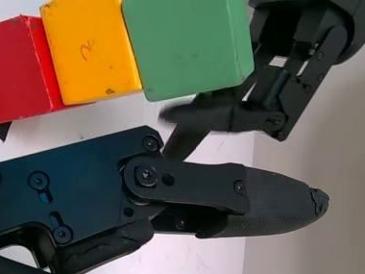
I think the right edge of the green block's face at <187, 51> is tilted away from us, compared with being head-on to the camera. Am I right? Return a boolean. False
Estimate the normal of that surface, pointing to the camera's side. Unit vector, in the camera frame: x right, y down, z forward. (-0.29, 0.30, -0.91)
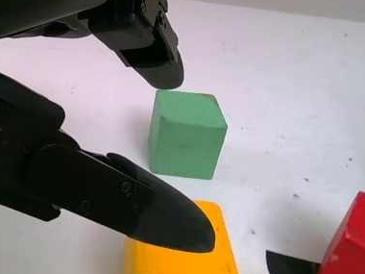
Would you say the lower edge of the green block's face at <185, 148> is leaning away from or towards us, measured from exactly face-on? Away from us.
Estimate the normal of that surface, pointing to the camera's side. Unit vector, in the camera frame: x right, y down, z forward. (0.09, 0.57, -0.82)
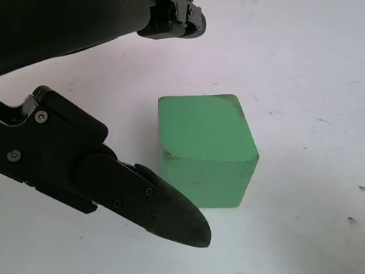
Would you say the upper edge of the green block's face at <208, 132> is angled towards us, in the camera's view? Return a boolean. False
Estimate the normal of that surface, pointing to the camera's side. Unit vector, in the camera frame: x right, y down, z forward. (0.05, -0.63, -0.78)
